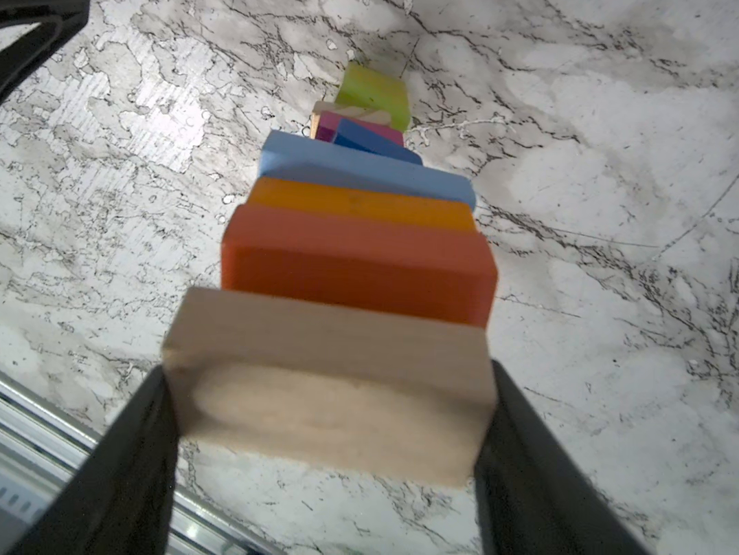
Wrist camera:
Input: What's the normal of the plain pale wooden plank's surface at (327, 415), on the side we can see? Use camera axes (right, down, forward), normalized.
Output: x=-0.02, y=0.65, z=-0.76
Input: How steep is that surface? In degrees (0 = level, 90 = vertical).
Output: 2 degrees
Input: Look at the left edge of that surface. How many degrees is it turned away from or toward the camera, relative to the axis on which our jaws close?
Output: away from the camera by 6 degrees
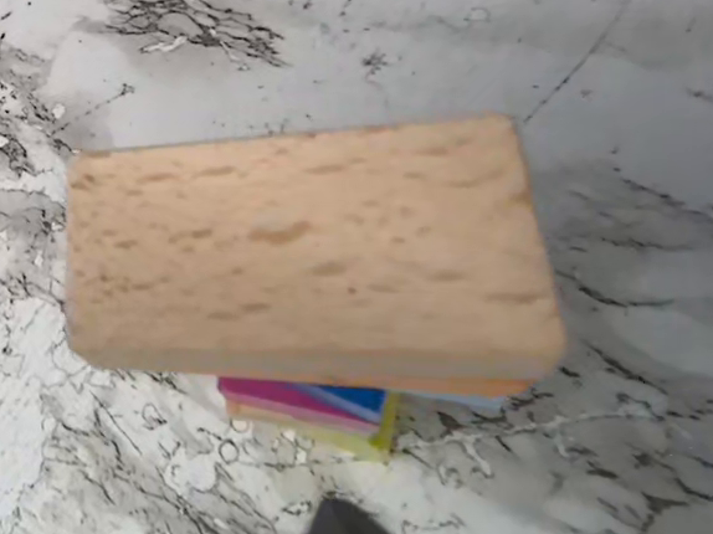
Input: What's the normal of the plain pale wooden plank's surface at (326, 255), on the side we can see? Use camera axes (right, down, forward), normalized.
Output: x=0.00, y=-0.26, z=-0.96
